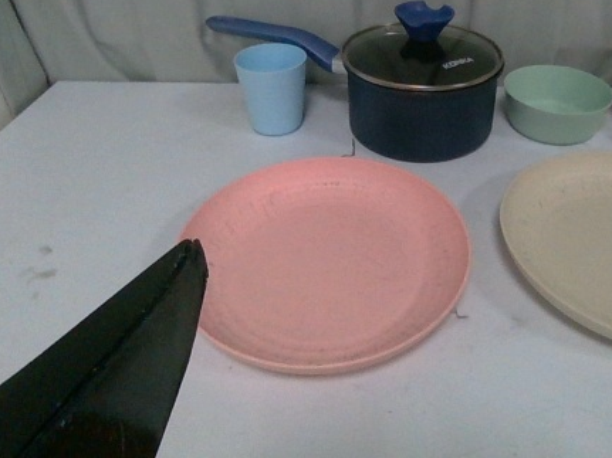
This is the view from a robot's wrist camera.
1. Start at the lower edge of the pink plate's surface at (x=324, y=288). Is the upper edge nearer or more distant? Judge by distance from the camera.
More distant.
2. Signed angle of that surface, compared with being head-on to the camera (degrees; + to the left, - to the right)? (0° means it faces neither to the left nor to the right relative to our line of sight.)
4
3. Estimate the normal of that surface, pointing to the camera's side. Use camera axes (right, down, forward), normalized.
(-0.07, -0.77, -0.64)
